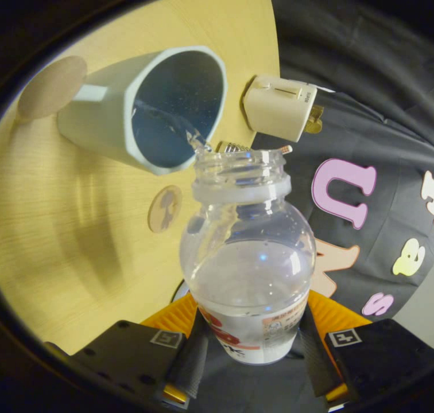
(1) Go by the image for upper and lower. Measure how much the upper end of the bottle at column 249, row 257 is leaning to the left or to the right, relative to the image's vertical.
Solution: 7 degrees left.
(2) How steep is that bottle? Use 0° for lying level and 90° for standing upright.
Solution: 24 degrees.
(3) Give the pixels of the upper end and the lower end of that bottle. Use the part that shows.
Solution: column 238, row 148 and column 265, row 364
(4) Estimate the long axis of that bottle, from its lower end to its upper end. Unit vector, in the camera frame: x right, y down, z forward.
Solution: [-0.10, -1.00, 0.00]
